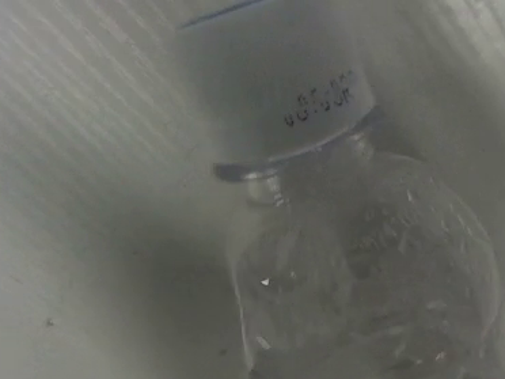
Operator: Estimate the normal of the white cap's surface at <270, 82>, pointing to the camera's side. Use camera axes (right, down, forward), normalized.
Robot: [-0.17, 0.37, -0.92]
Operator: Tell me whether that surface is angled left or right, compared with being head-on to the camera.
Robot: Left.
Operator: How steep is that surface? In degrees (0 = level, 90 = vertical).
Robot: 1°.
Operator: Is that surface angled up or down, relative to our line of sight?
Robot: Down.
